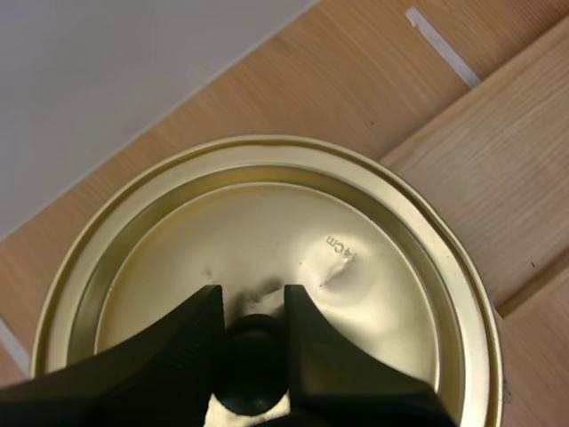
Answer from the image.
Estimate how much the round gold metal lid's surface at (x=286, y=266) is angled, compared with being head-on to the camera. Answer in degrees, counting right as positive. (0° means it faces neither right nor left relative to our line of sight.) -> -5
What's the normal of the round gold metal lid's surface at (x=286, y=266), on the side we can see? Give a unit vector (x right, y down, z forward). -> [-0.09, -0.08, -0.99]
